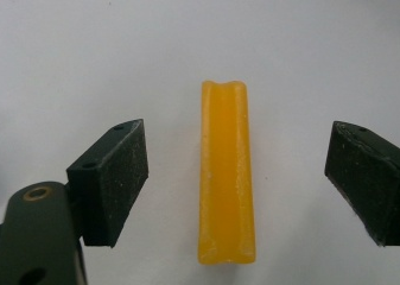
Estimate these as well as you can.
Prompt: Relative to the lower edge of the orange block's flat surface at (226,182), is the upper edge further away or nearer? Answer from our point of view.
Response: Further away.

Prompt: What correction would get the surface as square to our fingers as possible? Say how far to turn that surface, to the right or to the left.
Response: 0°.

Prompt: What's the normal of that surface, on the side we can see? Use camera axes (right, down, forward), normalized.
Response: [-0.07, -0.36, -0.93]

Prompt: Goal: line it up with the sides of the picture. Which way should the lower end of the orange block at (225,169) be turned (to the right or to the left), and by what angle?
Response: Turn it 2° to the left.

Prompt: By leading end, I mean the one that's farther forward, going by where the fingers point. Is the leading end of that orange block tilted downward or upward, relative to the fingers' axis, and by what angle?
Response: 51° upward.

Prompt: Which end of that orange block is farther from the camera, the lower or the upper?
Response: The upper end.

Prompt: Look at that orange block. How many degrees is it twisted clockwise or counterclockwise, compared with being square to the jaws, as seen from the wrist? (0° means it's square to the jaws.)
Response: 2° counterclockwise.

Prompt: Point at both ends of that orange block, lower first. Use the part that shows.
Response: (229,263) and (222,80)

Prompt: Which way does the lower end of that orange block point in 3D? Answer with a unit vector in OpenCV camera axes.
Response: [0.00, 0.93, -0.36]

